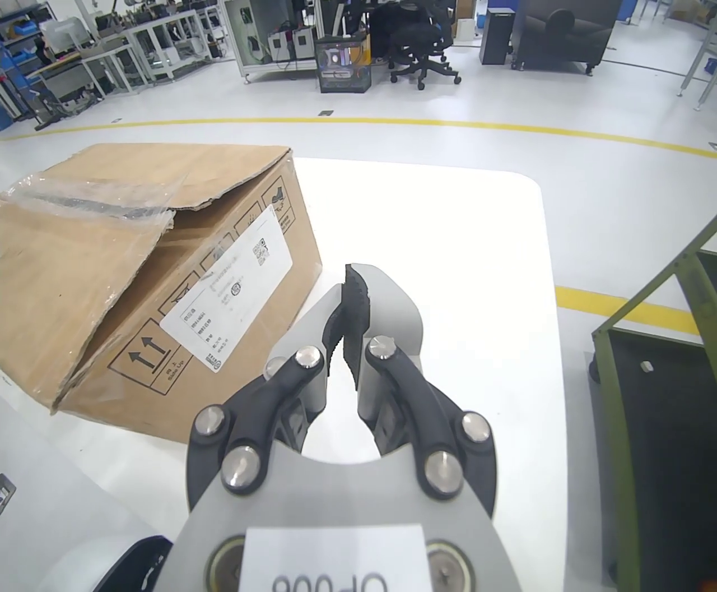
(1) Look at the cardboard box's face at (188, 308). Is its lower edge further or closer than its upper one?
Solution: Further.
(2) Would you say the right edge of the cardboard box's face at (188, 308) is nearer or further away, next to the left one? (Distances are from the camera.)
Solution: Further away.
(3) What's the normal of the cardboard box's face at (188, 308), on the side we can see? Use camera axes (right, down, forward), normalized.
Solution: [0.93, 0.23, -0.29]
